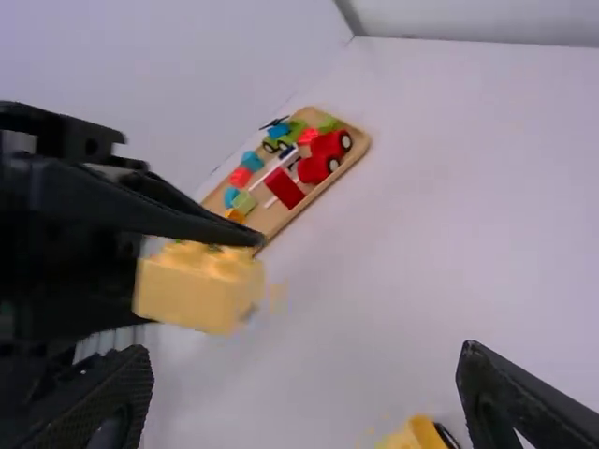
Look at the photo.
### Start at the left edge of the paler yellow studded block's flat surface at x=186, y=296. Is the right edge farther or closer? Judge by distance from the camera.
Closer

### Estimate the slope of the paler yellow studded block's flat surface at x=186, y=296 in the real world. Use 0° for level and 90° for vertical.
60 degrees

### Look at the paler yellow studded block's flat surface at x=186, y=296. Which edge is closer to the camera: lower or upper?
Upper

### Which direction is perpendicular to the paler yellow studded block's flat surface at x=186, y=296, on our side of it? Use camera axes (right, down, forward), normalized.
x=-0.07, y=0.15, z=-0.99

